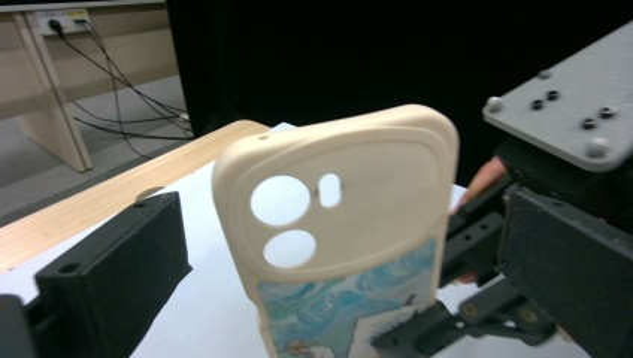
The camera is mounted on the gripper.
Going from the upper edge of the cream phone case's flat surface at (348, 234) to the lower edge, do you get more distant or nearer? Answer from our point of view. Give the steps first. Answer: Normal (right, down, forward): (0.26, 0.47, -0.84)
Result: more distant
